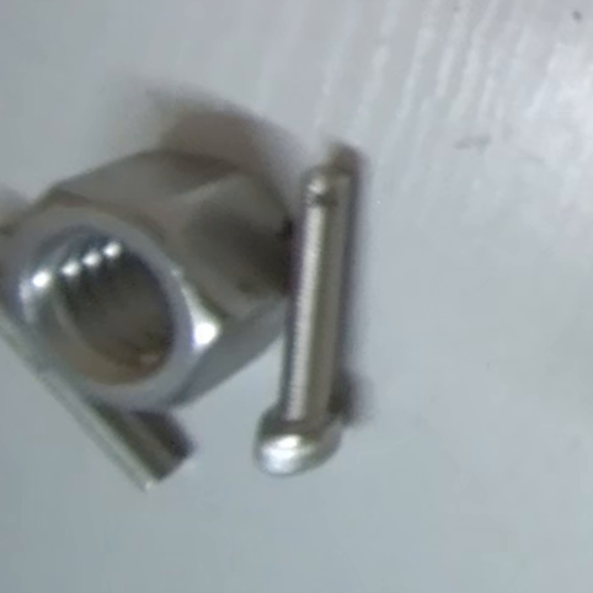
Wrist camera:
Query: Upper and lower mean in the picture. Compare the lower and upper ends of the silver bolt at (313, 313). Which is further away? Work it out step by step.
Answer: Ends: upper (328, 165); lower (298, 473)
Axis, lower to upper (right, down, forward): [-0.01, -0.85, -0.52]
Result: The lower end
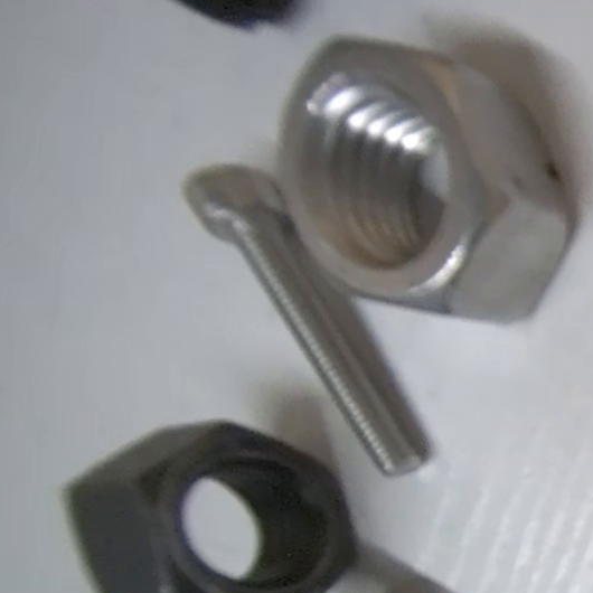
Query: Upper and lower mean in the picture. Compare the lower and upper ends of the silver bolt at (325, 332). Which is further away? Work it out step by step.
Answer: Ends: upper (216, 164); lower (414, 470)
Axis, lower to upper (right, down, forward): [-0.38, -0.83, 0.41]
Result: The upper end
